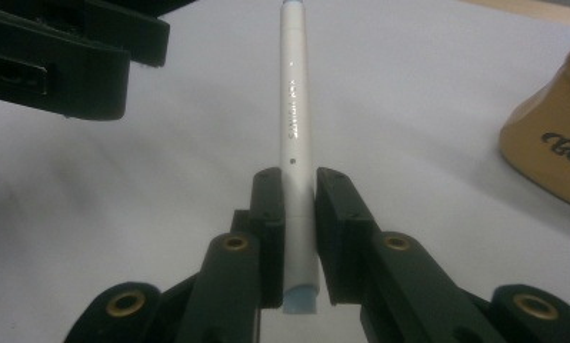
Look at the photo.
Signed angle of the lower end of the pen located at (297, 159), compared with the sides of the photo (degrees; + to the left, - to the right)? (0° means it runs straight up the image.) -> -2
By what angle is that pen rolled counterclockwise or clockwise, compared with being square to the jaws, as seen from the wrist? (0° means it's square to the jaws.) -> 0 degrees
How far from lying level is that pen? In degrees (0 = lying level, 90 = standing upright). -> 14 degrees
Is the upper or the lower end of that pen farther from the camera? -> The upper end
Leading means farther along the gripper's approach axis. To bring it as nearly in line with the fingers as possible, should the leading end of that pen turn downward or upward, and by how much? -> Turn it downward by 46 degrees
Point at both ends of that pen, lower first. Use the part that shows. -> (304, 313) and (290, 0)
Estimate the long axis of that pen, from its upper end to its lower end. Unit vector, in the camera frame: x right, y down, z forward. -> x=0.02, y=0.90, z=-0.44
